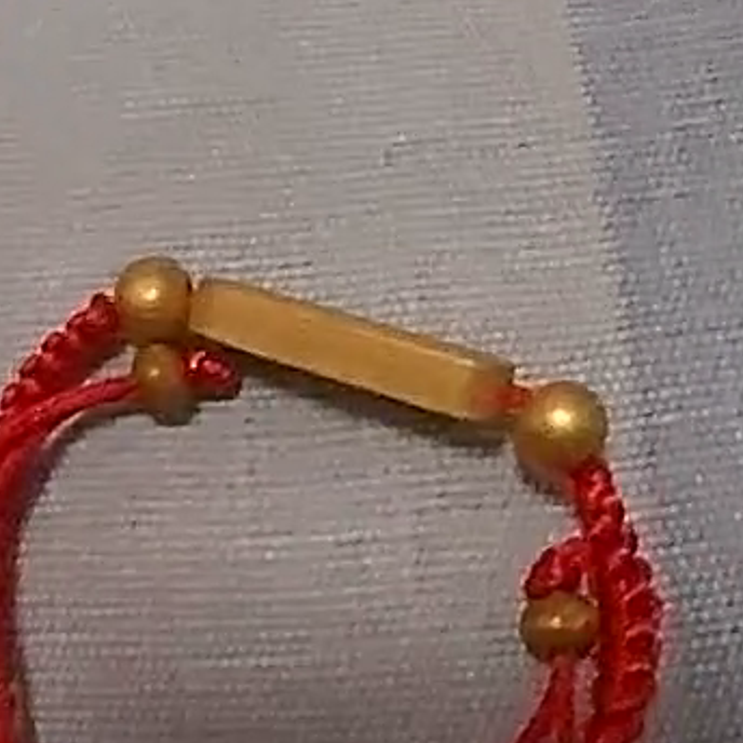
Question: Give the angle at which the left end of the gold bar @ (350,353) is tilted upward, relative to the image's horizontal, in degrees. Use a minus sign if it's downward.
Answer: 17

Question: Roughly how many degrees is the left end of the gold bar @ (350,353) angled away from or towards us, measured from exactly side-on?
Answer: 19 degrees away

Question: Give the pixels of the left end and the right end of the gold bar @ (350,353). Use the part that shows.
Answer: (189,302) and (511,401)

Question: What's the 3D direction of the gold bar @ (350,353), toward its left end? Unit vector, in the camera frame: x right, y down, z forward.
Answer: x=-0.91, y=-0.28, z=0.31

